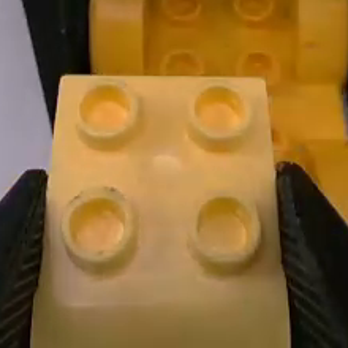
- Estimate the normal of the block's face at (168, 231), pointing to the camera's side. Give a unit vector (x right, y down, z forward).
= (0.03, -0.34, -0.94)
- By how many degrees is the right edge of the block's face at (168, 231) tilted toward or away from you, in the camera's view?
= away from me by 1 degree
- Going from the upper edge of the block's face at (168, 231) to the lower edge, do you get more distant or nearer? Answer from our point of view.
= nearer
